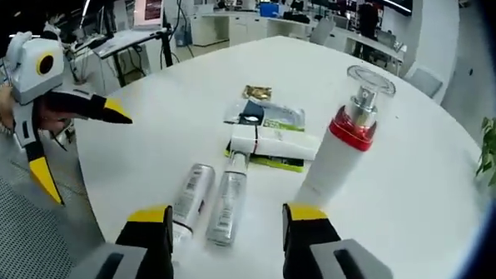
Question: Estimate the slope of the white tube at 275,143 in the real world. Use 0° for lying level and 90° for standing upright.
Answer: 9 deg

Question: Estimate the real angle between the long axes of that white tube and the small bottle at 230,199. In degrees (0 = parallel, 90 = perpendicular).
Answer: 83 deg

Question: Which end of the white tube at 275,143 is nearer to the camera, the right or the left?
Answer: the left end

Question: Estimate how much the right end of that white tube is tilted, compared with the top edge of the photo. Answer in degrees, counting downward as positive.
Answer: 8

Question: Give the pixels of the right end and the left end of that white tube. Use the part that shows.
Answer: 319,148 and 231,136

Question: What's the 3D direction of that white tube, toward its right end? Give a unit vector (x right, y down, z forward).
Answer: x=0.98, y=0.14, z=0.13

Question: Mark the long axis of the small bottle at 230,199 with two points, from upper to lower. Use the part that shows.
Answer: 240,152 and 218,245

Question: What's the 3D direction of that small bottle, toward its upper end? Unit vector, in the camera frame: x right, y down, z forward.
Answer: x=0.13, y=-0.68, z=0.72

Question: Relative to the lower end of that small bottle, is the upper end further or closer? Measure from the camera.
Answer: further

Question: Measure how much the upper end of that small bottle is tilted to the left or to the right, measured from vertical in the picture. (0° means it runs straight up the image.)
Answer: to the right by 14 deg

